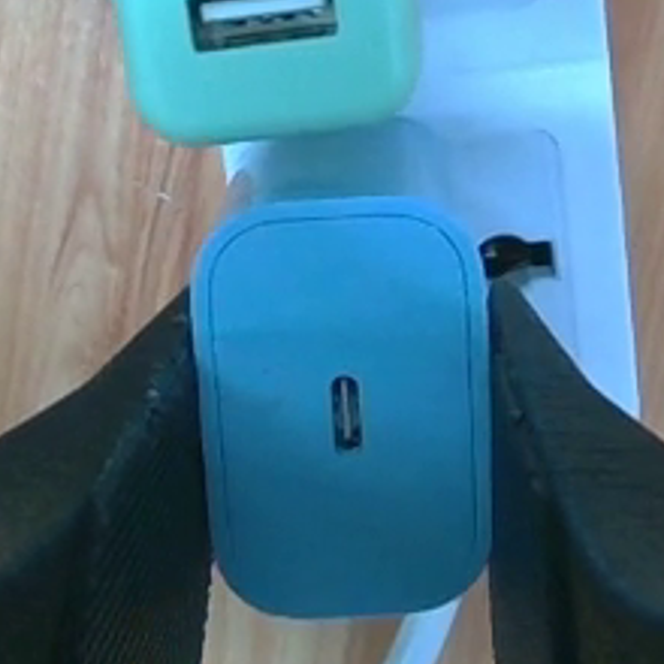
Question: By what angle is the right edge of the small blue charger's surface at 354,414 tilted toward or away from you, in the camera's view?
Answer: toward by 2 deg

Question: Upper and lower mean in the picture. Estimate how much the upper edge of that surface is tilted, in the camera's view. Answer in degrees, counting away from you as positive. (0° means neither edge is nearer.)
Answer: -22

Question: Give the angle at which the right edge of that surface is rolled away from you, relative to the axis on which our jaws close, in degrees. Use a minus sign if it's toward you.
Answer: 1

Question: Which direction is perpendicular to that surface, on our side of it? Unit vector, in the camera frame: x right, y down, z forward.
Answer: (-0.04, 0.32, -0.95)

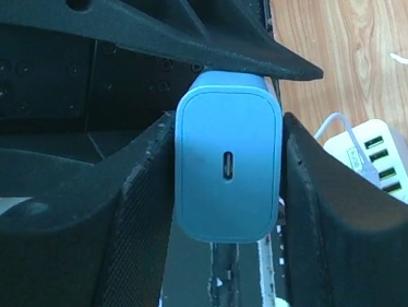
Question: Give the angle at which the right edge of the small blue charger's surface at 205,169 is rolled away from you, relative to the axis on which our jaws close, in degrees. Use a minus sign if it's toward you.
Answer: 0

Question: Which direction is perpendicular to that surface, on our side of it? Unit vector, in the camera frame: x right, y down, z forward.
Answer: (-0.10, 0.26, -0.96)

